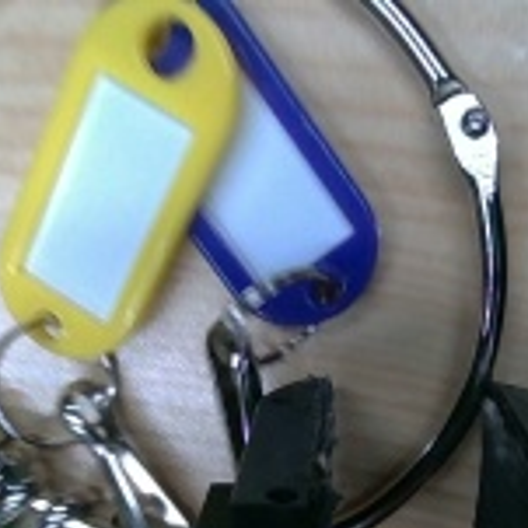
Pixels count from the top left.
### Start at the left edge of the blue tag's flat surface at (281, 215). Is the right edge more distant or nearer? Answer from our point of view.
nearer

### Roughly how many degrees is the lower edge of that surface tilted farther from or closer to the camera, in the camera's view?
farther by 4 degrees

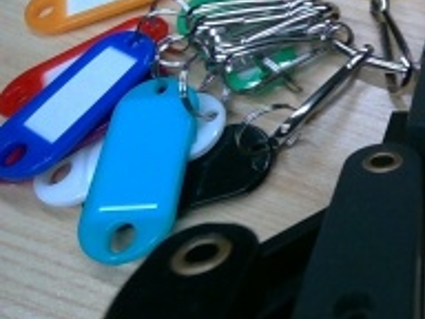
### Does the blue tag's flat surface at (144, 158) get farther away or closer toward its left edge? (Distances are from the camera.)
farther away

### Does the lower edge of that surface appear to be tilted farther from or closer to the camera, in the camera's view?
closer

